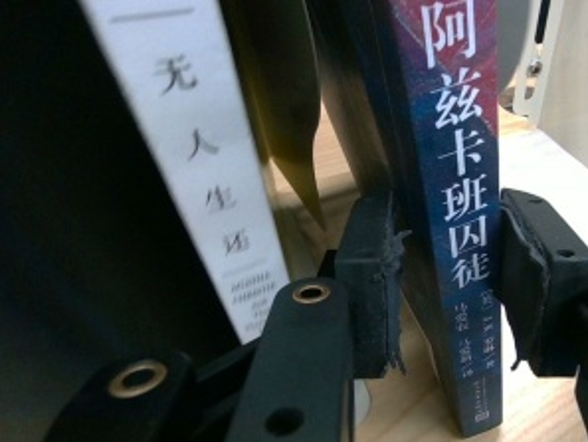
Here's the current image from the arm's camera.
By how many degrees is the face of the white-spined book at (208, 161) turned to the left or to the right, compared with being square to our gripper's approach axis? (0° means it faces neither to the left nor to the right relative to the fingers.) 33 degrees to the right
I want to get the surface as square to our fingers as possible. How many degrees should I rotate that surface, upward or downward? turn it 27 degrees upward
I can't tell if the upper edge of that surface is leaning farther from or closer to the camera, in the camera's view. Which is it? closer to the camera
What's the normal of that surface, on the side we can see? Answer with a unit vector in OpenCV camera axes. (0.31, 0.59, -0.75)
